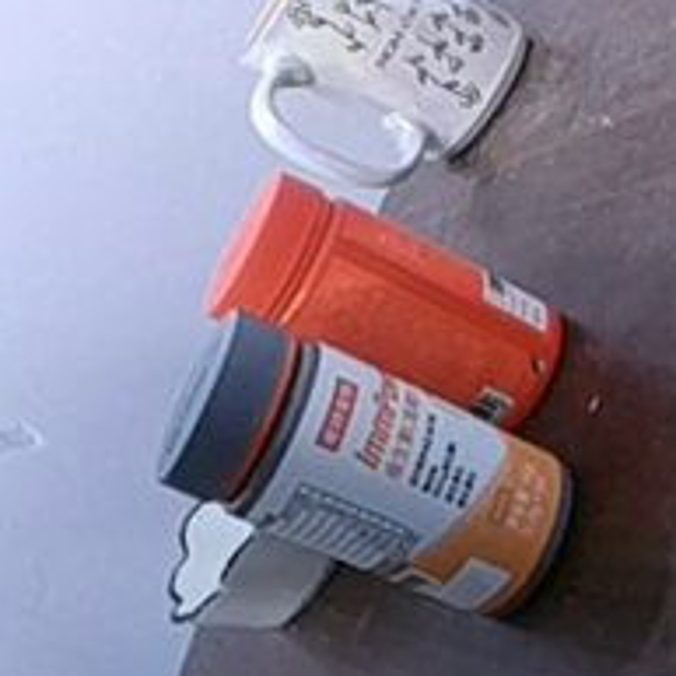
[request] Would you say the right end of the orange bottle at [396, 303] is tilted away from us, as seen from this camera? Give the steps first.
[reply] Ends: right [554, 376]; left [236, 234]
Axis, left to right (right, down, forward): (0.89, 0.39, 0.24)
Result: Yes.
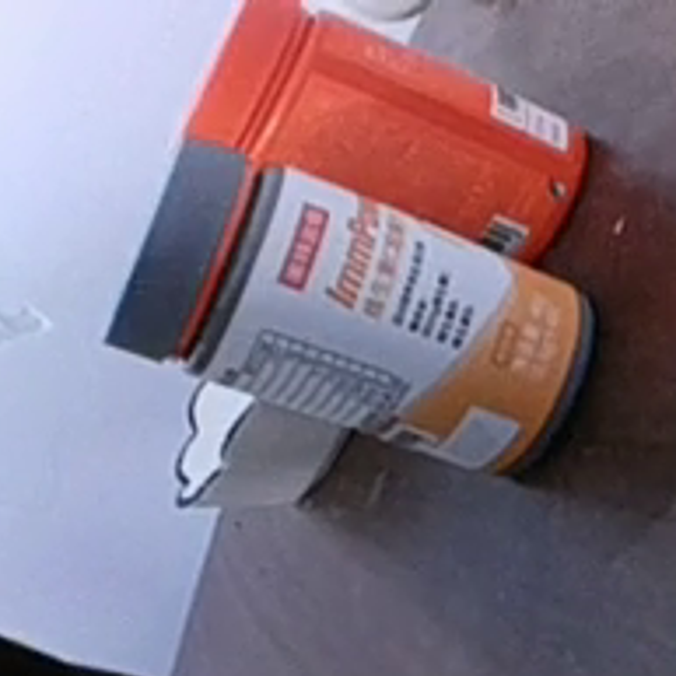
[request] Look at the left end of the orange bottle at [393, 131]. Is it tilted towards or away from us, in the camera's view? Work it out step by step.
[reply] Ends: left [209, 72]; right [574, 199]
Axis, right to left (right, down, forward): (-0.93, -0.28, -0.24)
Result: Towards us.
